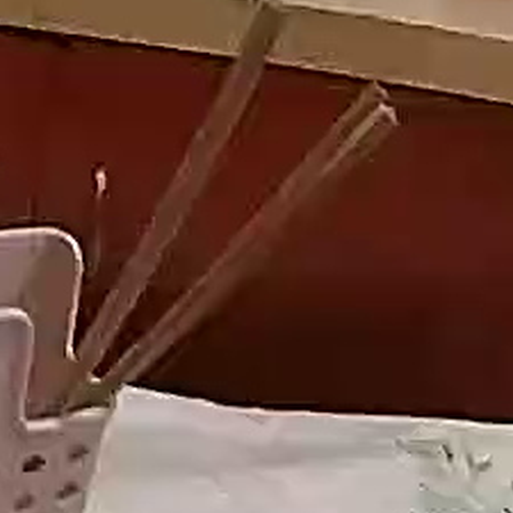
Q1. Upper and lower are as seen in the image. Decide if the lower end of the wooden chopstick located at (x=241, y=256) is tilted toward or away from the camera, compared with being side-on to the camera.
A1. away

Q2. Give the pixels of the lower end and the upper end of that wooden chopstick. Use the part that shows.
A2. (x=87, y=412) and (x=387, y=94)

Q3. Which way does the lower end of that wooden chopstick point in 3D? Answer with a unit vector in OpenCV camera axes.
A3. (-0.70, 0.69, 0.18)

